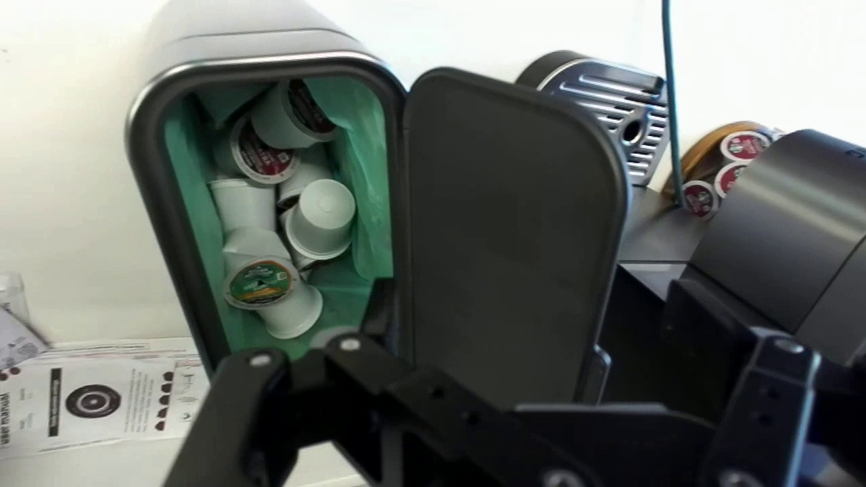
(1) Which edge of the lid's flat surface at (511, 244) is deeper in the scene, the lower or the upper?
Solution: lower
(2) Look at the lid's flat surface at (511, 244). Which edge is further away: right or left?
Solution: left
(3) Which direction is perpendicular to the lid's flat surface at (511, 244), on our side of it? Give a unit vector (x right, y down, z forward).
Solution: x=-0.74, y=0.37, z=-0.56
